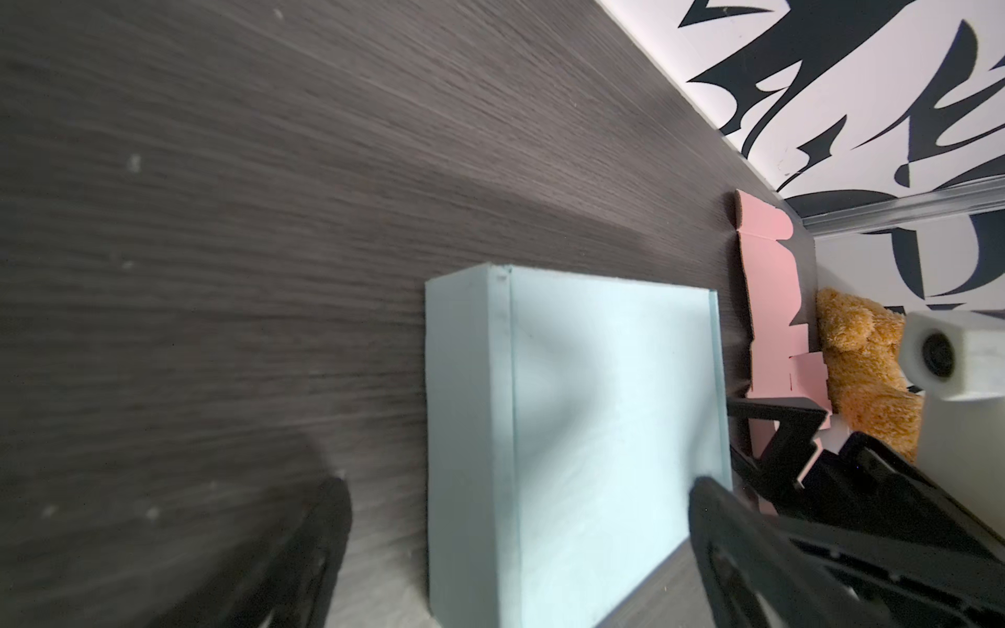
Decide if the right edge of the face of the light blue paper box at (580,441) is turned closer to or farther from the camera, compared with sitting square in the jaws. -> Farther
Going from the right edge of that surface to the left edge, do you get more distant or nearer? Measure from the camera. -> Nearer
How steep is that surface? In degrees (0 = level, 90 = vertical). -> 1°
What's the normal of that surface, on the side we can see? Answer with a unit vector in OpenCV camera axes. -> (0.63, -0.05, -0.77)
